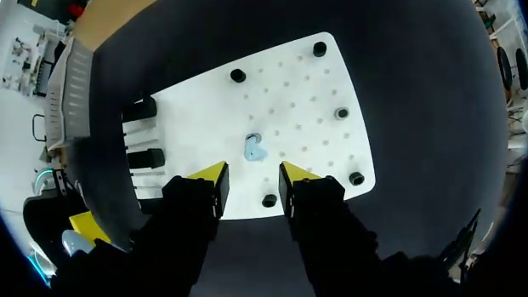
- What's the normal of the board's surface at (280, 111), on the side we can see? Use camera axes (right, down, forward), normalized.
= x=-0.21, y=0.11, z=-0.97
